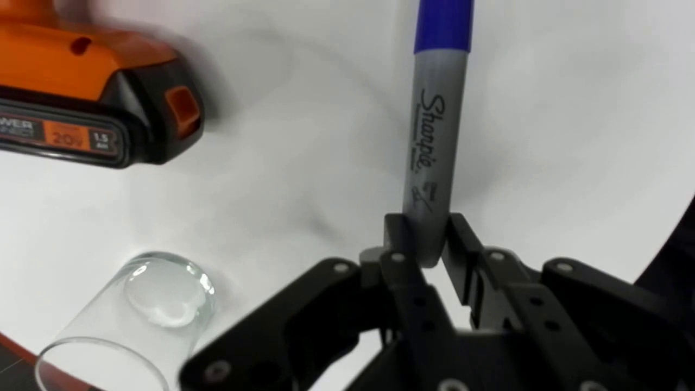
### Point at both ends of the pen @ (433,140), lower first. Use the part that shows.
(421,266) and (446,0)

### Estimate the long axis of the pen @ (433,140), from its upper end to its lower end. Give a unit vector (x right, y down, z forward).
(-0.04, 0.96, 0.26)

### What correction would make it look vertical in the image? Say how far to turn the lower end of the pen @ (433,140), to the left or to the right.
turn it 6 degrees right

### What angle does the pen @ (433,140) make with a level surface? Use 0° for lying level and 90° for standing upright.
13 degrees

